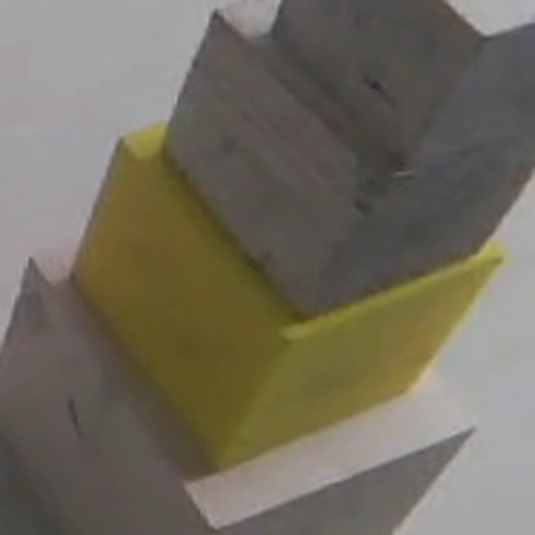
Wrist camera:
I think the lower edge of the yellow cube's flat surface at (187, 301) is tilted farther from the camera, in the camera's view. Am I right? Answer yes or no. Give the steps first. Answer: Normal (right, down, forward): [-0.76, 0.35, -0.55]
Result: yes
